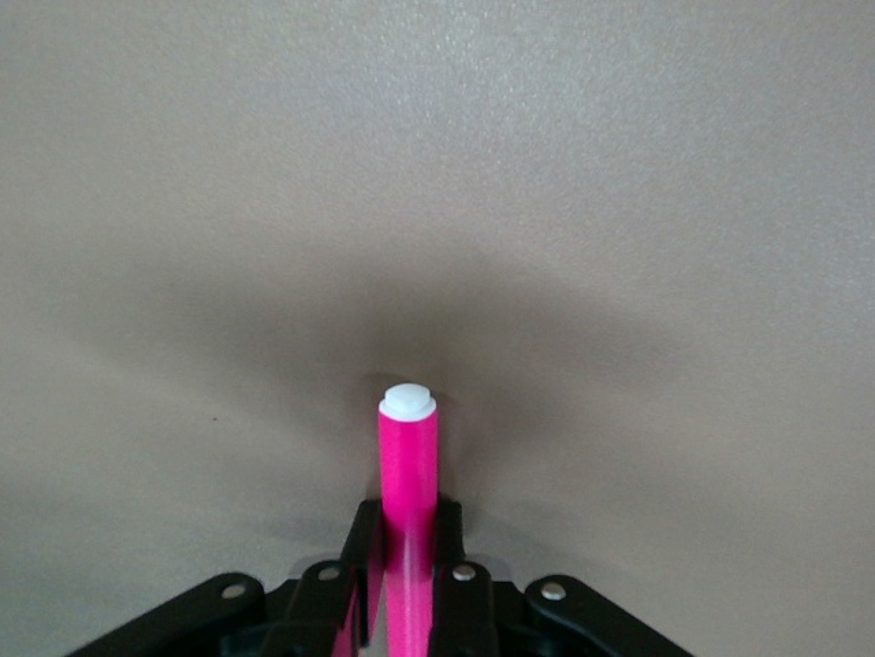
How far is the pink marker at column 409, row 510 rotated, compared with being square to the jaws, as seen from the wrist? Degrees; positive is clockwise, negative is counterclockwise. 2
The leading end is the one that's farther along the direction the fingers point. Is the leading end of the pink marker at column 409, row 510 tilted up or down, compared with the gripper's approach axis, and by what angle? 75 degrees down.
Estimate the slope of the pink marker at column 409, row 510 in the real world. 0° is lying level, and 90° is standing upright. 4 degrees.
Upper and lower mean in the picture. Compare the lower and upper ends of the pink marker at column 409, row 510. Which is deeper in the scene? The lower end.
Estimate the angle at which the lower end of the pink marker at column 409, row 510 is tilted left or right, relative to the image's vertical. 0 degrees.
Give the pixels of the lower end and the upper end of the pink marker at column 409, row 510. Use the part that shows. column 410, row 656 and column 408, row 383
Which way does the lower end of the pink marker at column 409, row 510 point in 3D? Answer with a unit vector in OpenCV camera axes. [-0.01, 0.95, 0.33]
